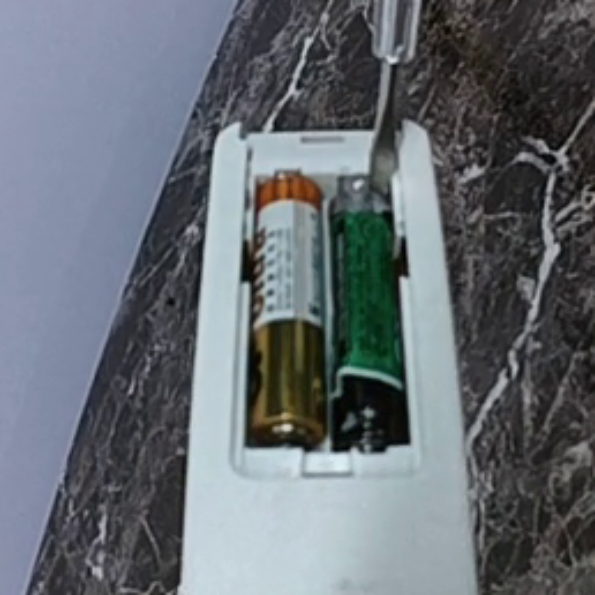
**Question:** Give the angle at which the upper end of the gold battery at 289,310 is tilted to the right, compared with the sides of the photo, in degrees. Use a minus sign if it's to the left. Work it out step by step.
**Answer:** Ends: upper 288,174; lower 289,446
Result: 0

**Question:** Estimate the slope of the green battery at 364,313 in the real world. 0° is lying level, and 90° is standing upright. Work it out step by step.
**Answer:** Ends: lower 368,451; upper 359,176
Axis, upper to lower (right, down, forward): (-0.02, 0.83, -0.55)
Up: (-0.73, -0.41, -0.55)
Result: 1°

